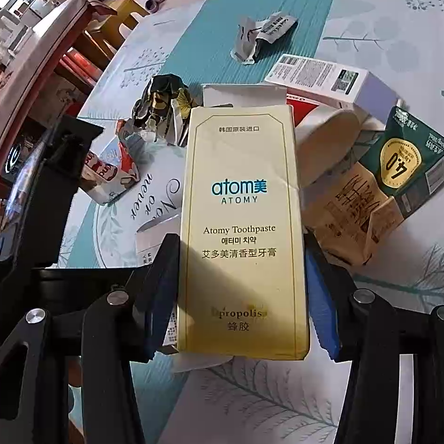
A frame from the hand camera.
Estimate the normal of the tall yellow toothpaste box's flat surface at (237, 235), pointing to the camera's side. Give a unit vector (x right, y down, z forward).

[-0.14, -0.27, -0.95]

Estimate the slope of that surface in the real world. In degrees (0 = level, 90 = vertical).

21°

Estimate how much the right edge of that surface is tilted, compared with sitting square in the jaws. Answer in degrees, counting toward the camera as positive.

5

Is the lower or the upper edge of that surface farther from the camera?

Upper

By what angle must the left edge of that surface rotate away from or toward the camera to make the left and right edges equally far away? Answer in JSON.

{"turn": "toward", "degrees": 6}

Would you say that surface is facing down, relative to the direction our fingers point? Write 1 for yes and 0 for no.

0

